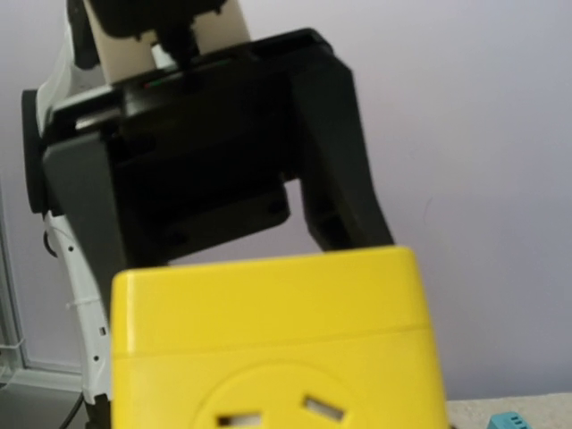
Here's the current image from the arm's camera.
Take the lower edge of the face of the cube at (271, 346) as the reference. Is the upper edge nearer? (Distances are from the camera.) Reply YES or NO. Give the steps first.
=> Normal (right, down, forward): x=0.04, y=-0.42, z=-0.91
Result: NO
